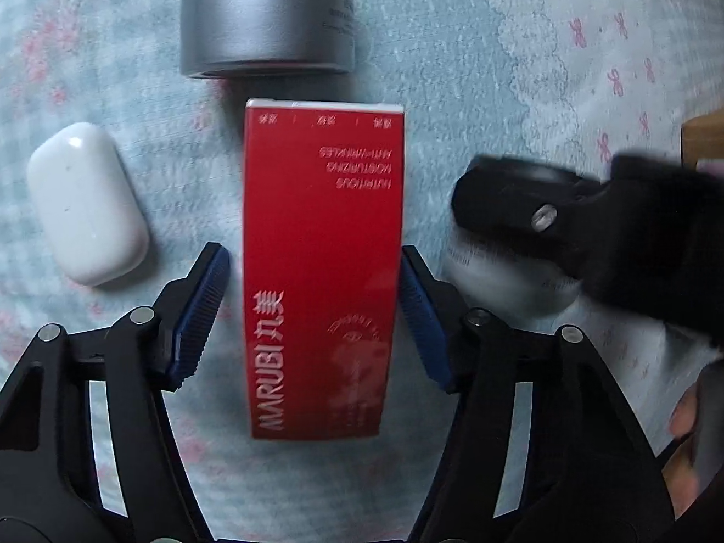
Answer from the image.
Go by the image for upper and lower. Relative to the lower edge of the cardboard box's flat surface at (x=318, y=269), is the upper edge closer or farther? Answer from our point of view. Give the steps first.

Normal (right, down, forward): [0.22, 0.28, -0.93]
Result: Closer.

